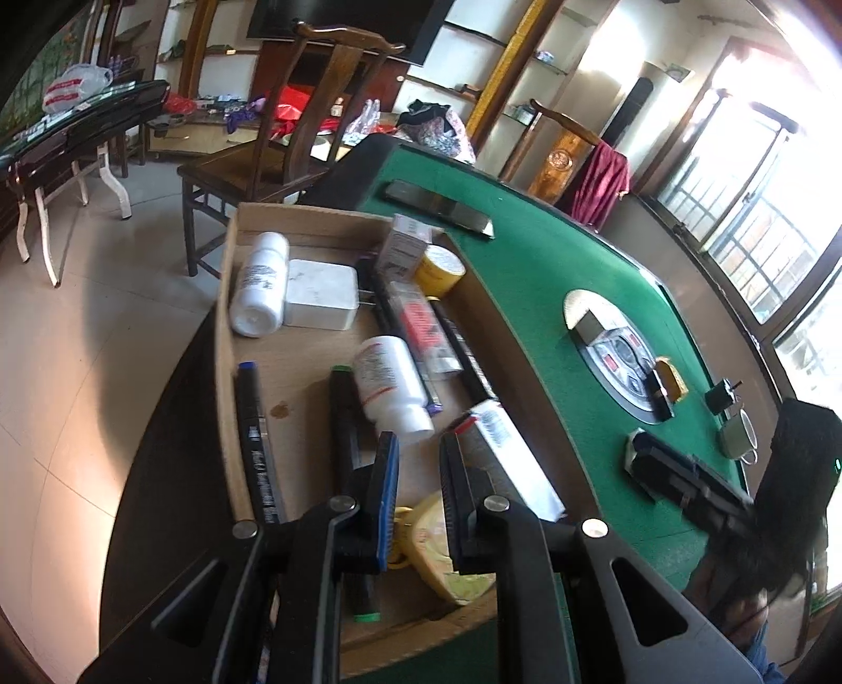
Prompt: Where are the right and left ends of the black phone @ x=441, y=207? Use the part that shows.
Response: x=496, y=231 and x=384, y=186

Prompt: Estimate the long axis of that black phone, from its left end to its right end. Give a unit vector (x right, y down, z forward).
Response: (0.93, 0.34, 0.17)

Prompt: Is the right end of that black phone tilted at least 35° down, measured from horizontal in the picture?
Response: No.

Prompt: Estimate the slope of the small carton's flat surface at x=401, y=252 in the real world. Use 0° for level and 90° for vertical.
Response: 82°.

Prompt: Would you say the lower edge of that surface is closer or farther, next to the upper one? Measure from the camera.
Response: Farther.

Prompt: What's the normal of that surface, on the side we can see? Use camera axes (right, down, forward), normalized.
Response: (0.03, 0.67, -0.74)

